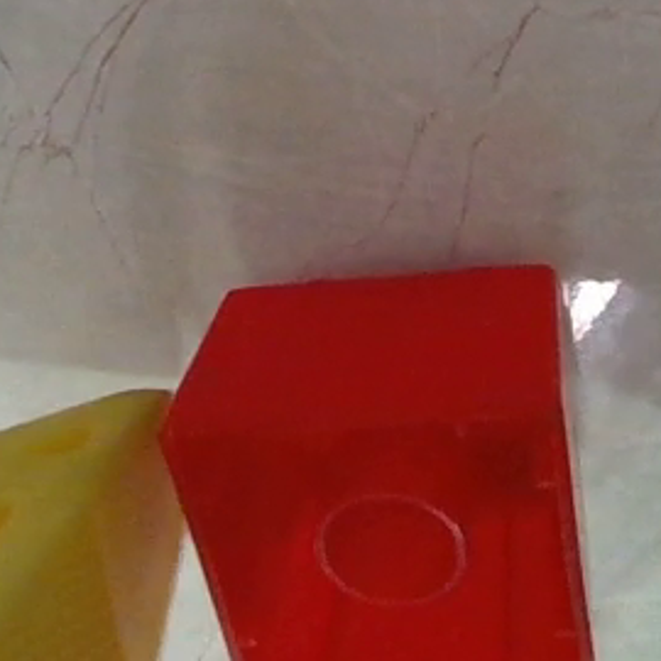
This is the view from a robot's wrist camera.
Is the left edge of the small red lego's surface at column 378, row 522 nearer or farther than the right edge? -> Farther
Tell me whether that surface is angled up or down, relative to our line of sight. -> Down
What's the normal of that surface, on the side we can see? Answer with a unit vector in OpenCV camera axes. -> (-0.16, 0.54, -0.82)
